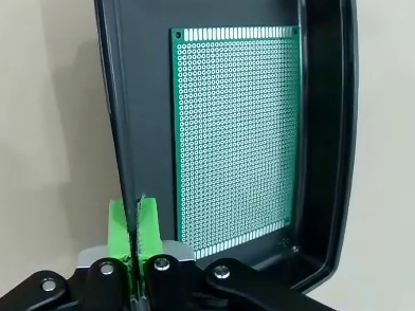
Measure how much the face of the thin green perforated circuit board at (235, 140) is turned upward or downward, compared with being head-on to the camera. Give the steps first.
Normal (right, down, forward): x=0.49, y=0.27, z=-0.83
Result: 16 deg down
